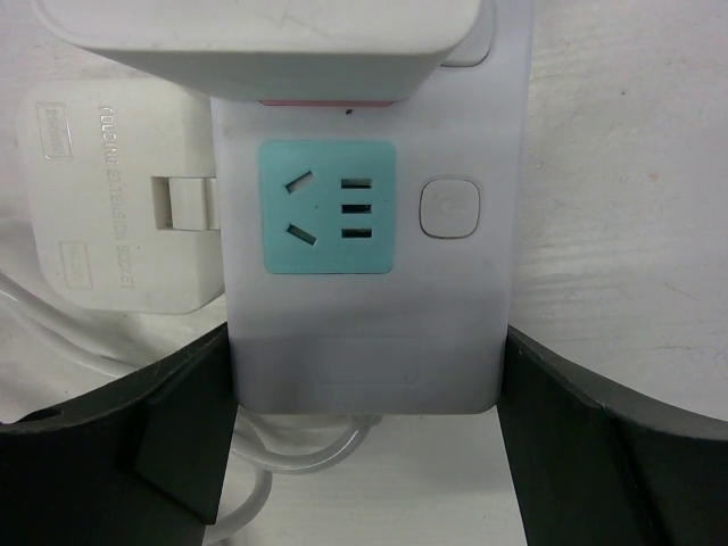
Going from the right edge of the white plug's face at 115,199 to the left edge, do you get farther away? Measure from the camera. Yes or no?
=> yes
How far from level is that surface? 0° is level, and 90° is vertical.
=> 3°
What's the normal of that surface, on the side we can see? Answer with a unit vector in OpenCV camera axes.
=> (-0.08, 0.24, -0.97)
